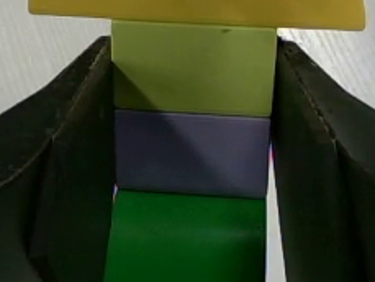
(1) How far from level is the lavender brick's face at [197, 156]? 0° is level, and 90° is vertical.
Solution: 39°.
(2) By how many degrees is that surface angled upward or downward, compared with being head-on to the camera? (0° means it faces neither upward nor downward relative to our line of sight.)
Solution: Down by 30°.
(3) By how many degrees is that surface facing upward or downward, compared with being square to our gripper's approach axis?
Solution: Up by 35°.
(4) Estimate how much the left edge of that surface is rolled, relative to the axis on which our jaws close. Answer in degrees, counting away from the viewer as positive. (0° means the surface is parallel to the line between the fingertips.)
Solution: 2
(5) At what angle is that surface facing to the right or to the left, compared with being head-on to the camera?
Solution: Left by 3°.
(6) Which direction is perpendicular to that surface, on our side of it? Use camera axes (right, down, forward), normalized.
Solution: (-0.06, 0.49, -0.87)
